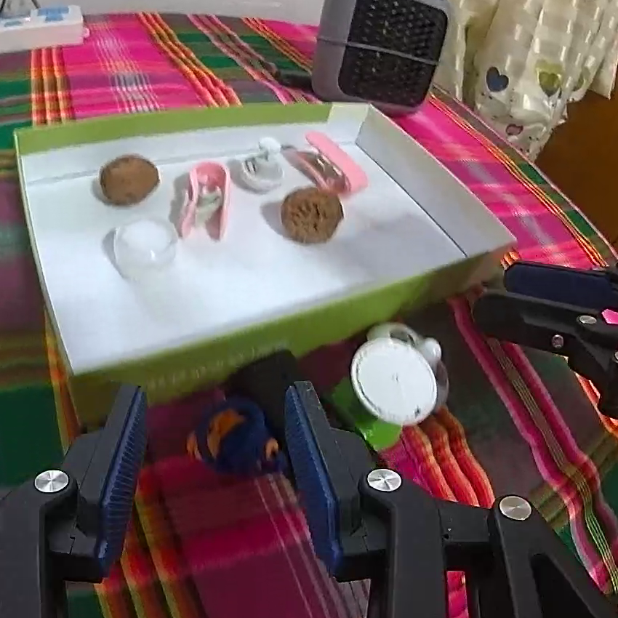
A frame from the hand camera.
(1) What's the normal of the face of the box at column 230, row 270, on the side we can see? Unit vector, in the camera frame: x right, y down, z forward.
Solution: x=0.31, y=-0.60, z=-0.73
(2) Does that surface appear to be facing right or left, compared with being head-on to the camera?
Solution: Right.
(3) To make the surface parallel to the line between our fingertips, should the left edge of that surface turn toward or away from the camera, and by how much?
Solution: Turn it away from the camera by 8 degrees.
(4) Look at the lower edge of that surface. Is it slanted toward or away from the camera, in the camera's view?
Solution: Toward.
